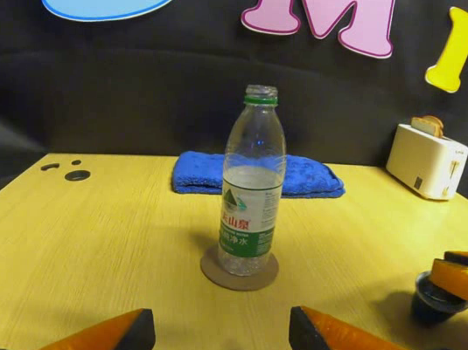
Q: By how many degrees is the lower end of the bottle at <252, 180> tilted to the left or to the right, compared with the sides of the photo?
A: 7 degrees left
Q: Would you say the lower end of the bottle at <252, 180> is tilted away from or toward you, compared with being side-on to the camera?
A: away
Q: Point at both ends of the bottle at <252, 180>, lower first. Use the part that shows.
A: <239, 275> and <263, 85>
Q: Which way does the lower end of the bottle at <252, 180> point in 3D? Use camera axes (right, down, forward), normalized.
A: (-0.08, 0.95, 0.31)
